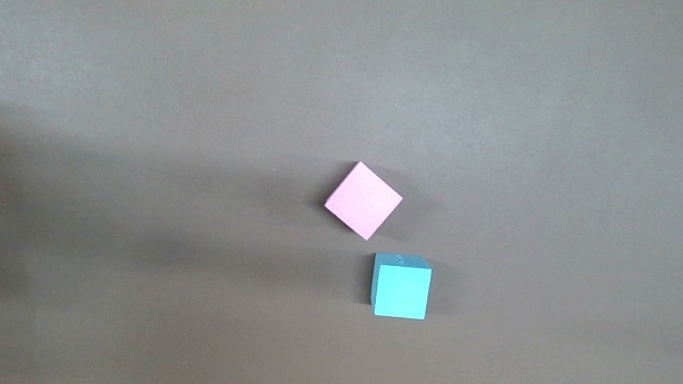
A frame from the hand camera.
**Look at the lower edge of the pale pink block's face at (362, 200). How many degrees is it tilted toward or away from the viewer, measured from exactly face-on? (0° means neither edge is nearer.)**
7 degrees away

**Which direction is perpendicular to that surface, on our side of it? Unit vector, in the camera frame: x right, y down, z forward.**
x=-0.02, y=0.10, z=-0.99

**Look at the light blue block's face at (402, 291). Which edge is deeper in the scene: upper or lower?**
Lower

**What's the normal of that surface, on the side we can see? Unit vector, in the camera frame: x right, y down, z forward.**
x=-0.01, y=0.10, z=-1.00

